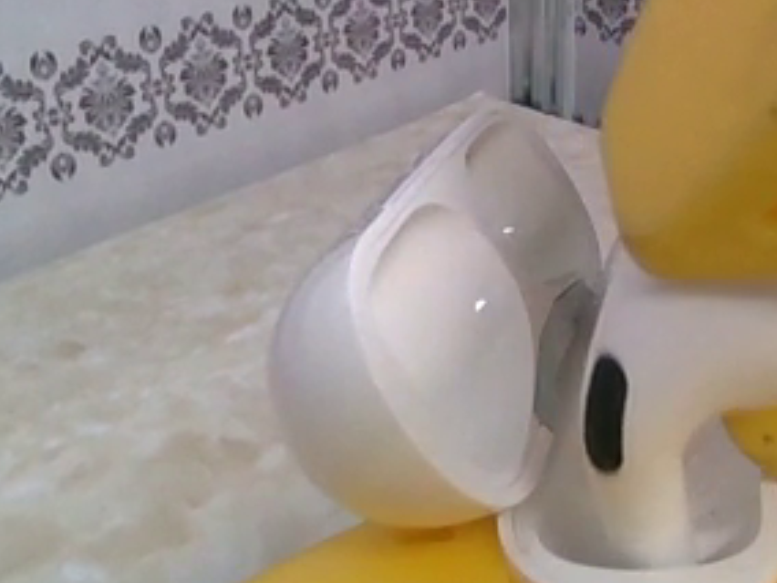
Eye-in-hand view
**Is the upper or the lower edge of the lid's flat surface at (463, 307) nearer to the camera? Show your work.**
Normal (right, down, forward): (0.76, -0.44, -0.49)
Result: The lower edge.

